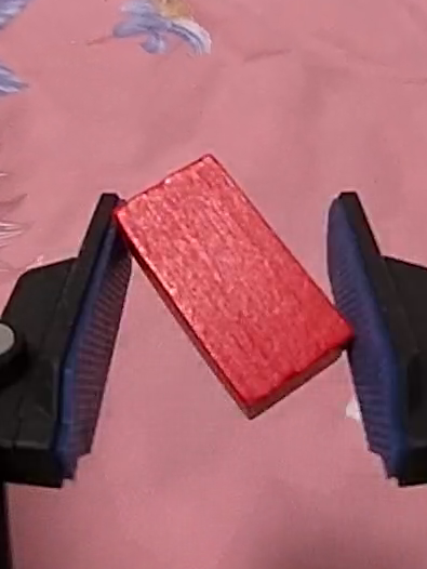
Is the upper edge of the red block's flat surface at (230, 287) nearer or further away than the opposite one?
further away
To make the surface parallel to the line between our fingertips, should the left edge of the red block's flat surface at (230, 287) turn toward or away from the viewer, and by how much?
turn it toward the viewer by 3 deg
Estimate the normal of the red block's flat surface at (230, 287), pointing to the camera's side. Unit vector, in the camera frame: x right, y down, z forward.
[-0.07, -0.32, -0.94]
